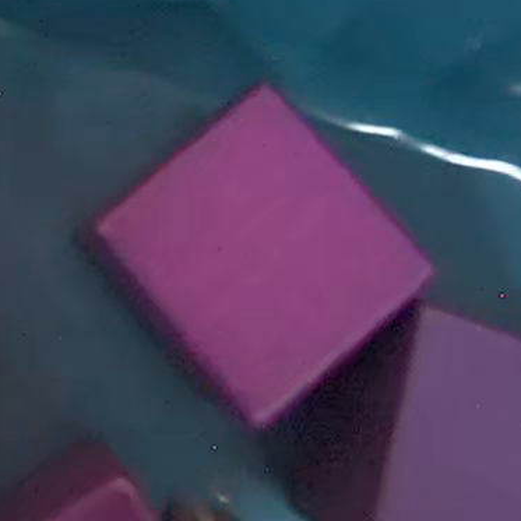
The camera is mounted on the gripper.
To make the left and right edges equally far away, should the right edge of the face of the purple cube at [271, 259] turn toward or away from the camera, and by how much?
Turn it 16° toward the camera

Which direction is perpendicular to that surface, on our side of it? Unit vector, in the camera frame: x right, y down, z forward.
x=0.26, y=-0.01, z=-0.96

